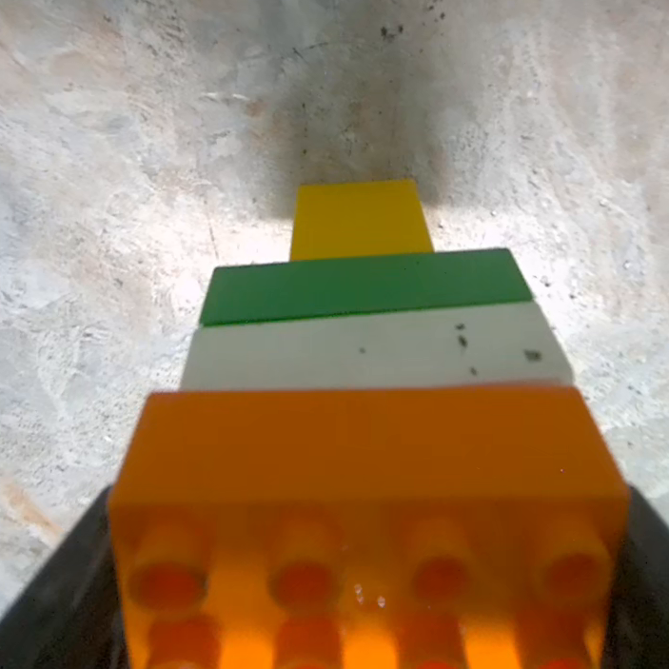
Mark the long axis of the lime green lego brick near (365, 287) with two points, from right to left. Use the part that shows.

(529, 273) and (200, 300)

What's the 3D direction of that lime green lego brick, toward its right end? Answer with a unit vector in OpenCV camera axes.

[1.00, -0.07, 0.03]

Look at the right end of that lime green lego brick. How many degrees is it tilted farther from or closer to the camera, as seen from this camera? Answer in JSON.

{"direction": "farther", "degrees": 5}

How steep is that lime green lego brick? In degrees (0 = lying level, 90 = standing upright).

3 degrees

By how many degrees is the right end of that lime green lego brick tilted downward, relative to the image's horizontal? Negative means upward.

-5

